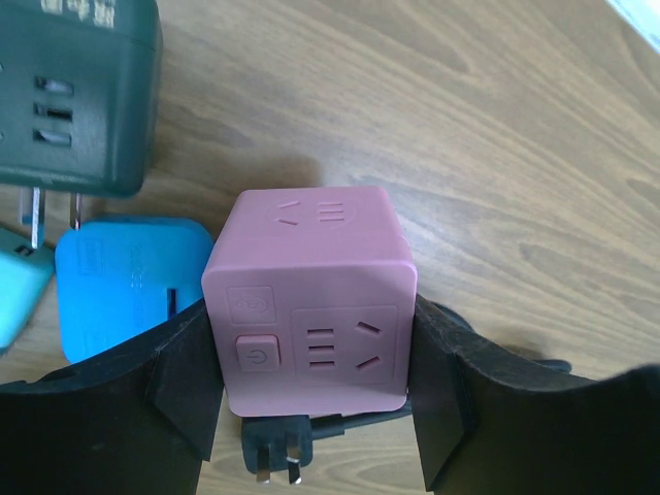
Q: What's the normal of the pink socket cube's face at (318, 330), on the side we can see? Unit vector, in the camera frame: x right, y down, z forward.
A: [0.02, 0.45, -0.89]
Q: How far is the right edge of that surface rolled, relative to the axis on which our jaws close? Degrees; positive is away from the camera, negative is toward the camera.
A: 2
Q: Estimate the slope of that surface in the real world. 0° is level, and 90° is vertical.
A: 21°
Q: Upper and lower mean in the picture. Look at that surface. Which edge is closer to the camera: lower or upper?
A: Upper
